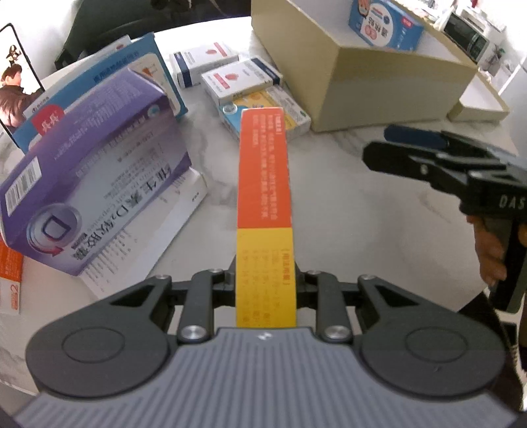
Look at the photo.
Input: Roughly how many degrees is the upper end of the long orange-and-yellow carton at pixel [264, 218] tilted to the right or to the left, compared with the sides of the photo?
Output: 0°
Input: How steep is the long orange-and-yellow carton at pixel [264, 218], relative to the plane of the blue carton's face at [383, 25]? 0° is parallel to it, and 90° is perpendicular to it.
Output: 19°
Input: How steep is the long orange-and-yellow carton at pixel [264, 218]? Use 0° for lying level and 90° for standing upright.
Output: 1°
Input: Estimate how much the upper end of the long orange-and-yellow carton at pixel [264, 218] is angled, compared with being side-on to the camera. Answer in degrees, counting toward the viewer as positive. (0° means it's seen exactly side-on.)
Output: -24
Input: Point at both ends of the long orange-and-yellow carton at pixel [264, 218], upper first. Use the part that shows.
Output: [263, 107] and [265, 328]
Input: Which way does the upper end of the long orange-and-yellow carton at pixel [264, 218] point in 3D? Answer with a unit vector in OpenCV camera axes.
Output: [-0.01, -0.94, 0.35]
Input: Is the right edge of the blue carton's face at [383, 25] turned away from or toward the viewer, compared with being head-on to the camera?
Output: Toward
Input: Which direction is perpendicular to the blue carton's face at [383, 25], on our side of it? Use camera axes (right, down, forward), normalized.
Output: [-0.94, 0.31, -0.11]
